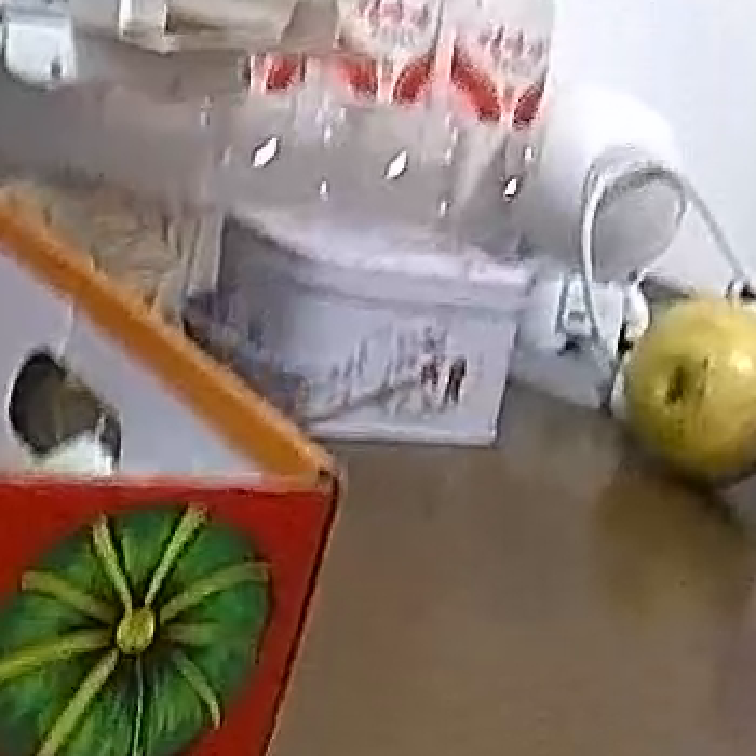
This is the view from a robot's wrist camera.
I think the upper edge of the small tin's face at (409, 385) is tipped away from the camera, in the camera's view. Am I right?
no
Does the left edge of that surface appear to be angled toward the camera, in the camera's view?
yes
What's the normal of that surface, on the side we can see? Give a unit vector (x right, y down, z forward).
x=0.59, y=0.25, z=-0.77
